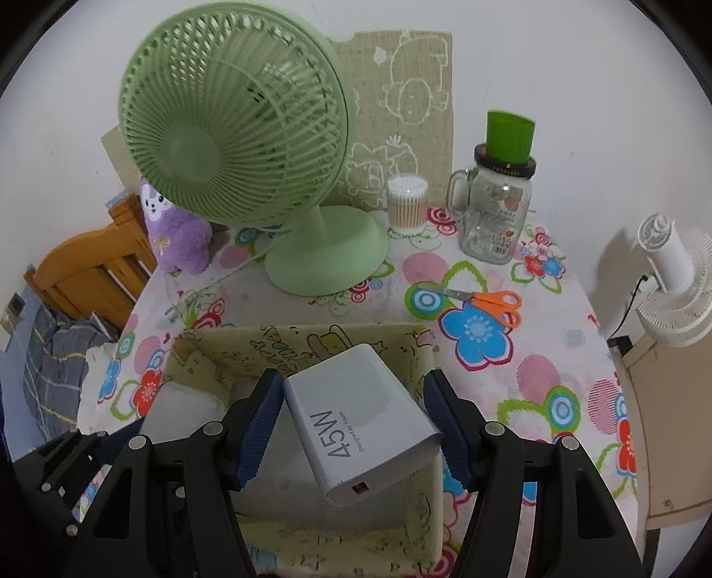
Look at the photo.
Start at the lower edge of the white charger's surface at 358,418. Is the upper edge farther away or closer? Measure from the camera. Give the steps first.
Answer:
Normal (right, down, forward): x=-0.17, y=-0.80, z=-0.58
Result: Farther away
